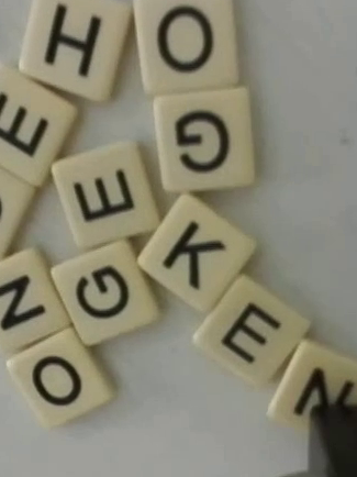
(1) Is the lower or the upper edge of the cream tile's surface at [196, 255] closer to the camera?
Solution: The upper edge.
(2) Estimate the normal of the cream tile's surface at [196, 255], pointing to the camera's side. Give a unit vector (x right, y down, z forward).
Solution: (-0.19, 0.14, -0.97)
